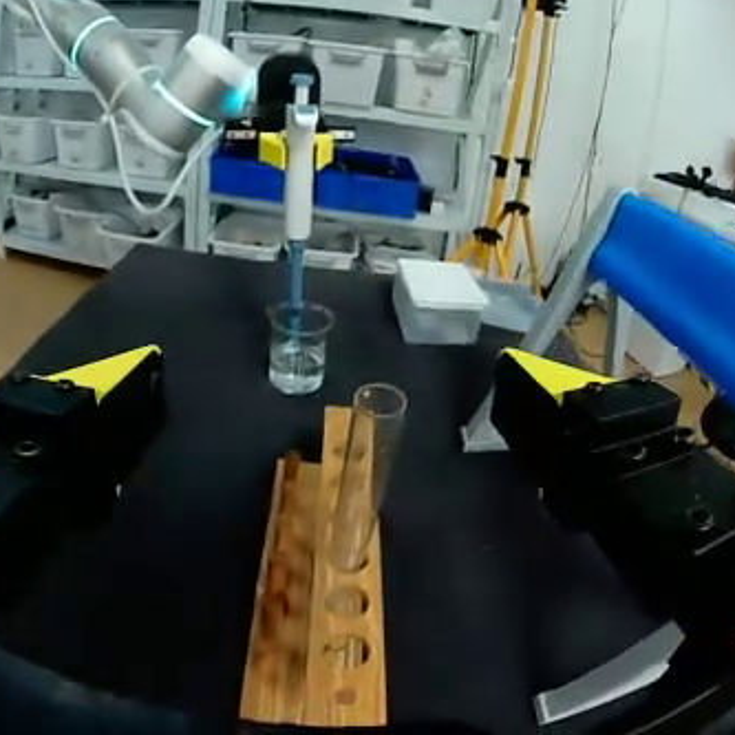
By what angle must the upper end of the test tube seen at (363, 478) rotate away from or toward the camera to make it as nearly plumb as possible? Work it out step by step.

Ends: upper (383, 384); lower (341, 570)
Axis, lower to upper (right, down, forward): [0.13, -0.83, -0.55]
Up: [0.14, -0.80, -0.58]
Result: Turn it 2° toward the camera.

